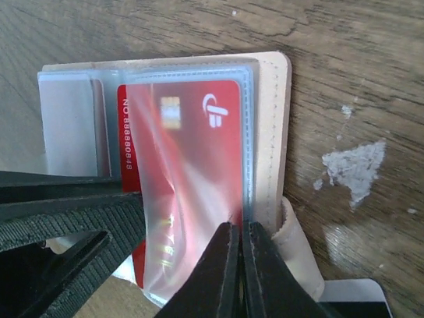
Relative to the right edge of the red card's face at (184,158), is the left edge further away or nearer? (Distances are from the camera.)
further away
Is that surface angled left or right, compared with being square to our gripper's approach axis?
left
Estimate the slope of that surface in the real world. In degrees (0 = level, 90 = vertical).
3 degrees
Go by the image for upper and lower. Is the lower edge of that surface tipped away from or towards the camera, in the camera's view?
away from the camera
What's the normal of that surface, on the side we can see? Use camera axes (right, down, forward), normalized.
(-0.62, 0.19, -0.76)
